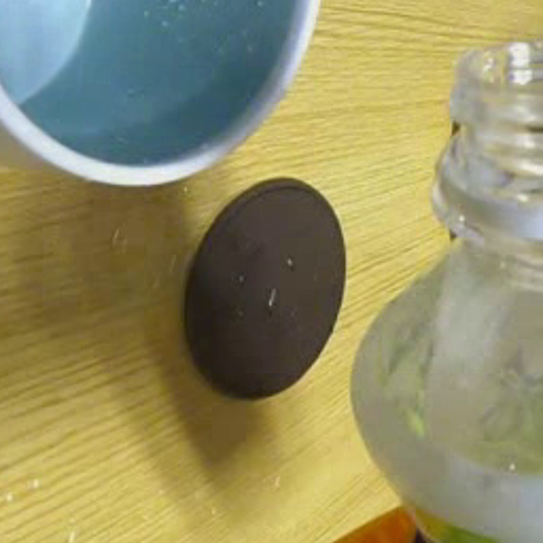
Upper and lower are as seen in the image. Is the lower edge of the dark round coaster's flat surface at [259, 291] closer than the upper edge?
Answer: No
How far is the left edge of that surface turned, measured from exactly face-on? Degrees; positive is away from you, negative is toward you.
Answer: -46
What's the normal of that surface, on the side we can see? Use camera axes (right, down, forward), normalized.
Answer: x=0.71, y=0.17, z=-0.68
